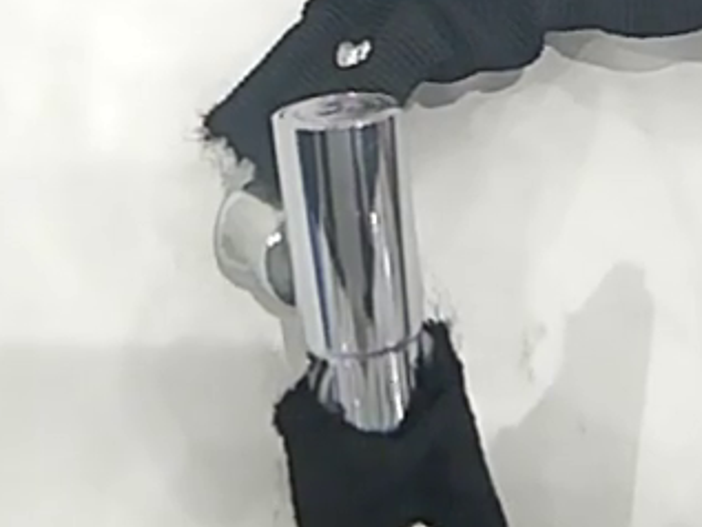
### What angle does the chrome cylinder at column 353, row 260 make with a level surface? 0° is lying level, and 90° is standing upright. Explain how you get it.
Ends: upper column 325, row 96; lower column 382, row 431
Axis, lower to upper (right, down, forward): [-0.16, -0.95, -0.25]
Up: [0.07, -0.16, -0.99]
Result: 23°

